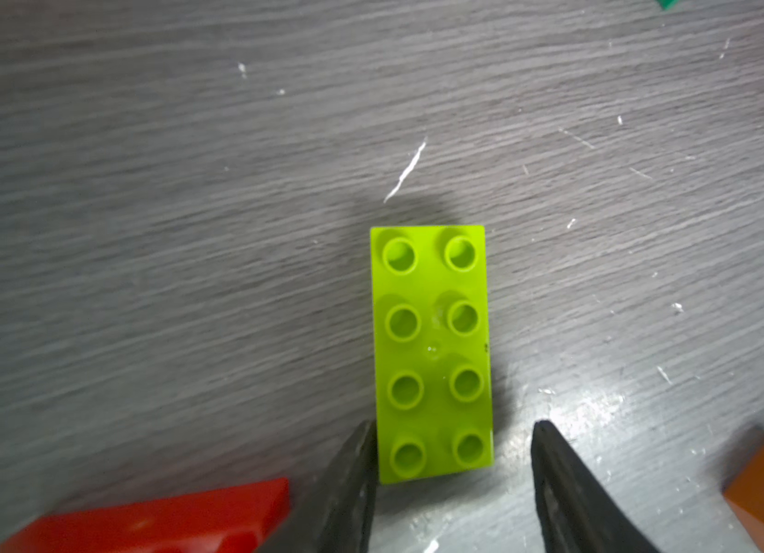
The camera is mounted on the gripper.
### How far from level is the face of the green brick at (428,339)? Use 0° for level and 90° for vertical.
3°.

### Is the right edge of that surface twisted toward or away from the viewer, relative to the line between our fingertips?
Away.

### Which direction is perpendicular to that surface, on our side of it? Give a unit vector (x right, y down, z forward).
(-0.07, 0.01, -1.00)

